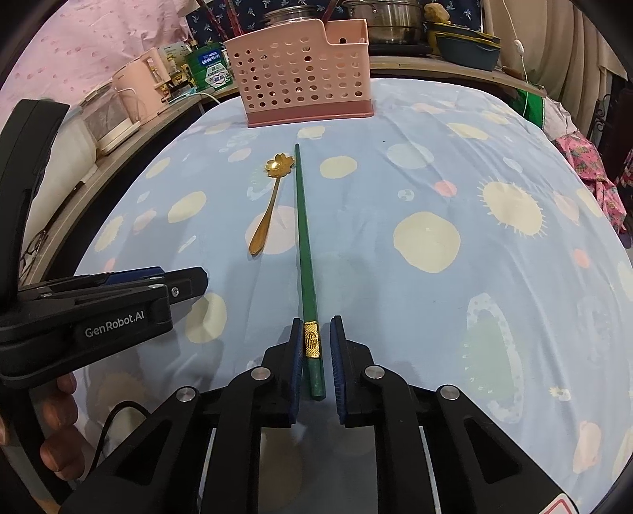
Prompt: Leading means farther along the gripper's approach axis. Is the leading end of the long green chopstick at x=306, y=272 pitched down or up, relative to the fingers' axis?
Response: up

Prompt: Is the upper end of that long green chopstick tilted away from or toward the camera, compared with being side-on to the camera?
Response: away

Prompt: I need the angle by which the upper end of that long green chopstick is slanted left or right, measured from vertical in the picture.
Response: left by 5°

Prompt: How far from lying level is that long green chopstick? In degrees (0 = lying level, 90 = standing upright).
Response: 1°

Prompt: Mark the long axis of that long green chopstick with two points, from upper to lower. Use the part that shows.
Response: x=297, y=144 and x=318, y=400

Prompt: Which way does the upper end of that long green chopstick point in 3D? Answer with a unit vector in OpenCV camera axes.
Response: [-0.09, -0.77, 0.63]

